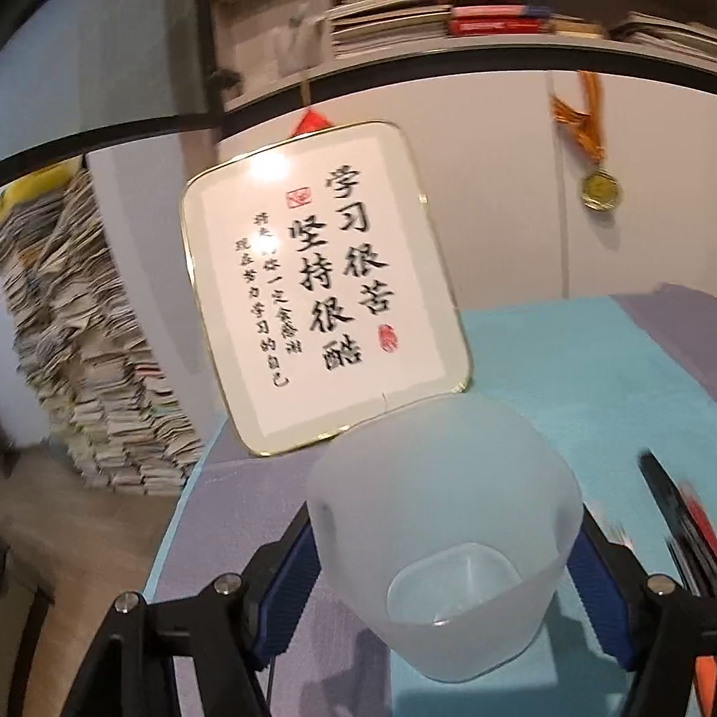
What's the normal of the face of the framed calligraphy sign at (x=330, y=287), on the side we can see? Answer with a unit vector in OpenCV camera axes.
(0.00, 0.03, -1.00)
